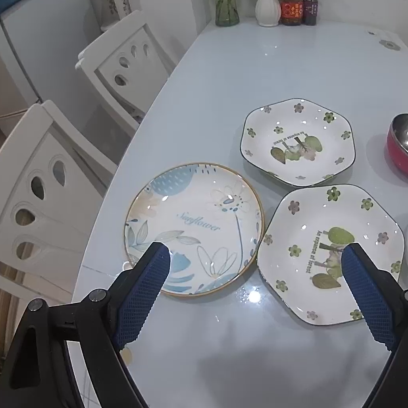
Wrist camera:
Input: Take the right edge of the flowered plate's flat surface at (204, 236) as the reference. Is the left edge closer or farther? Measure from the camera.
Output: farther
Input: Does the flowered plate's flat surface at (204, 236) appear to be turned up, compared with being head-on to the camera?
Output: yes
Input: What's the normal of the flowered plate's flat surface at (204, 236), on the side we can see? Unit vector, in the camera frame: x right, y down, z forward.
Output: x=-0.24, y=-0.48, z=-0.84
